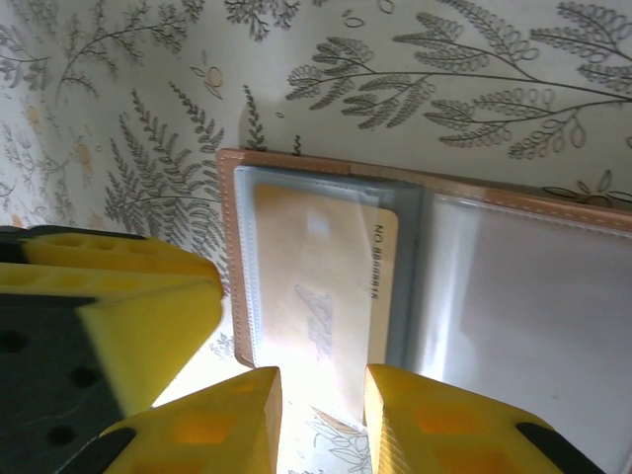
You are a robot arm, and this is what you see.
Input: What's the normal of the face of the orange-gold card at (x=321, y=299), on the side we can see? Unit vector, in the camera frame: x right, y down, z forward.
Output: (-0.59, 0.32, -0.74)
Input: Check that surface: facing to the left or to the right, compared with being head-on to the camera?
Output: left
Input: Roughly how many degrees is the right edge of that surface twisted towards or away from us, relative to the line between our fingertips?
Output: 36 degrees towards
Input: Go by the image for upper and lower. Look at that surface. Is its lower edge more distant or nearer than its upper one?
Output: more distant
